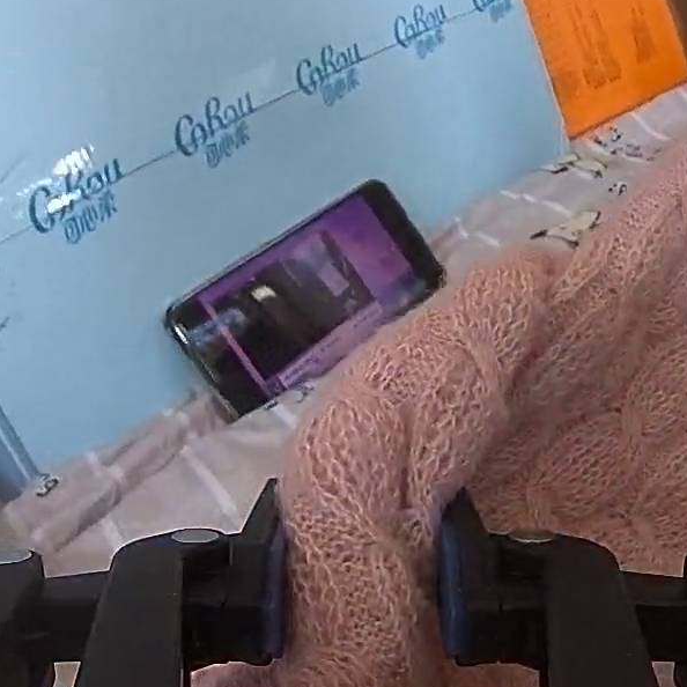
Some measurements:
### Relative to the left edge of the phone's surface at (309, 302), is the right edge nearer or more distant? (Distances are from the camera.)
more distant

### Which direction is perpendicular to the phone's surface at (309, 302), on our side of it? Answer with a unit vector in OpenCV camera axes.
[0.43, -0.31, -0.85]

